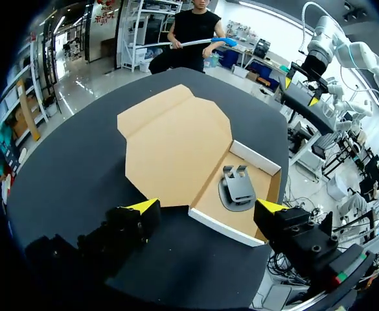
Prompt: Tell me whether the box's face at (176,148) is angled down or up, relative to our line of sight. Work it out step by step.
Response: Normal (right, down, forward): [0.49, -0.33, -0.80]
Result: up

